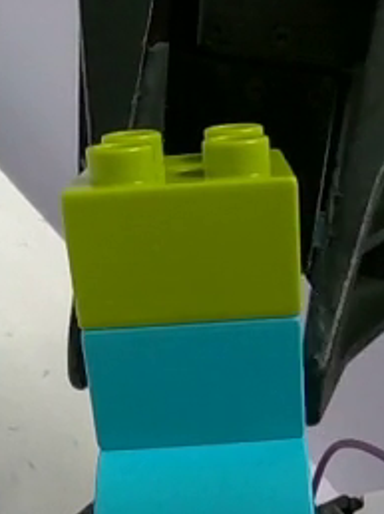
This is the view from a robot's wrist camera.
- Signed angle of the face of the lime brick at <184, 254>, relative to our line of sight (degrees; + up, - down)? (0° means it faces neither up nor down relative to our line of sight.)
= -16
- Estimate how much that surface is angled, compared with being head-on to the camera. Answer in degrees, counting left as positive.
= 3
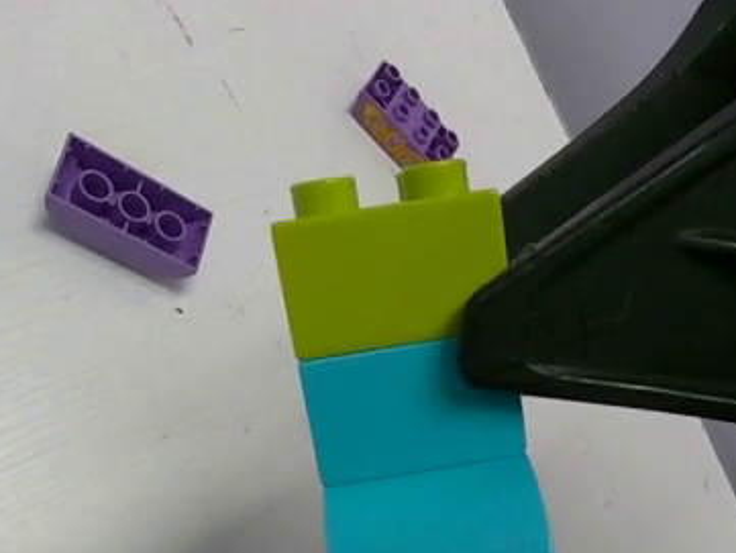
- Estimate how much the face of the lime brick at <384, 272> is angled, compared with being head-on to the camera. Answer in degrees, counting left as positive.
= -1
